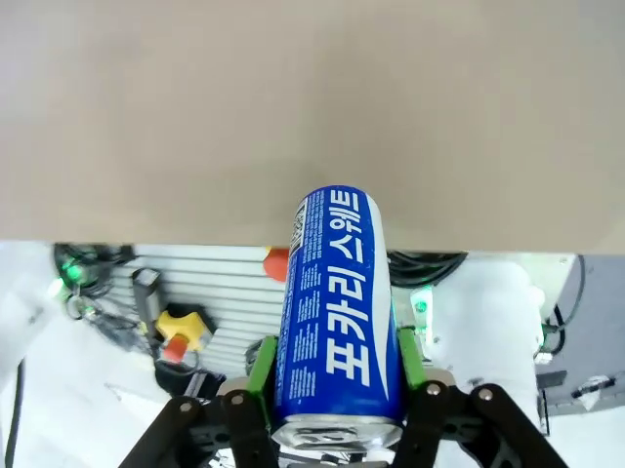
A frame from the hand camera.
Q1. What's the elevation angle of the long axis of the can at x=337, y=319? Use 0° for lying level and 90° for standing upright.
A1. 79 degrees.

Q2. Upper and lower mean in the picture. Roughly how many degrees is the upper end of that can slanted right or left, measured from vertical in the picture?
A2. 1 degree left.

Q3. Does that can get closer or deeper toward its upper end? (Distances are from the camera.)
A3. Deeper.

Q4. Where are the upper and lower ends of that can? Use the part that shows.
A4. x=335, y=185 and x=338, y=452

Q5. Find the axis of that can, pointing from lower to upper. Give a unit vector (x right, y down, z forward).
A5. (0.03, -0.74, 0.68)

